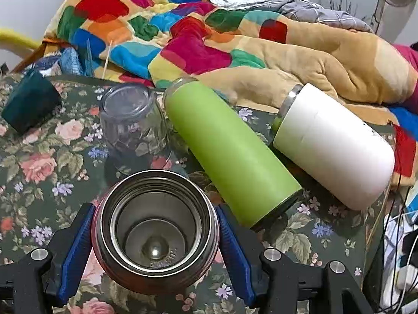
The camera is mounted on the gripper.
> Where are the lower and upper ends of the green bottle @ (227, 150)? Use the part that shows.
(278, 218) and (171, 85)
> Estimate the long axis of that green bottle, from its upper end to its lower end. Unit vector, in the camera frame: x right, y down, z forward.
[0.54, 0.71, -0.45]
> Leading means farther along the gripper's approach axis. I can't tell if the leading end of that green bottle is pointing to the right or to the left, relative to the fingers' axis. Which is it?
Left
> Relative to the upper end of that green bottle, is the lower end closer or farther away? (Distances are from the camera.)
Closer
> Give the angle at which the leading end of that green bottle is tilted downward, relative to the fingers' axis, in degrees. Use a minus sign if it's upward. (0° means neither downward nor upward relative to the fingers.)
-35
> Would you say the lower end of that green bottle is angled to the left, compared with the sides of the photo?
No
